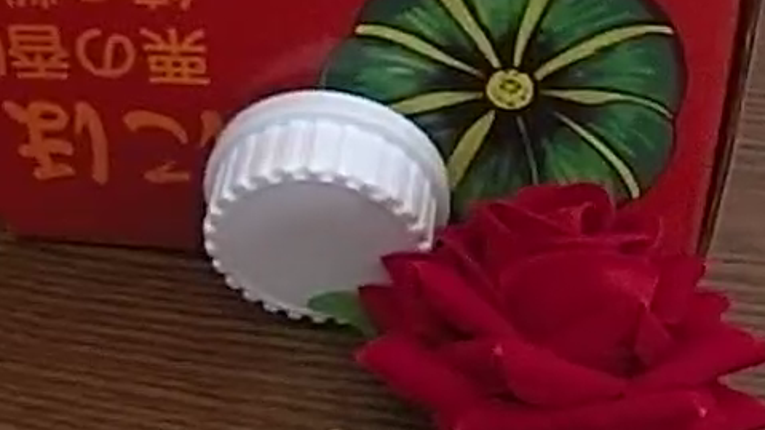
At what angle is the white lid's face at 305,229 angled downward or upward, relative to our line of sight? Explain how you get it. Normal (right, down, forward): x=-0.20, y=0.59, z=-0.78
Result: Down by 38 degrees.
